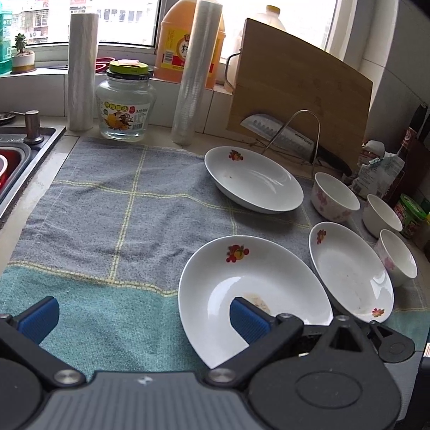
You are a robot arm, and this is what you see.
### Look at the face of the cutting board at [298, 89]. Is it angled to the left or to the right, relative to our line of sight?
Right

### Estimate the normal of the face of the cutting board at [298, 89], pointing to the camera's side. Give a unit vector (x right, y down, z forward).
[0.20, 0.38, -0.90]

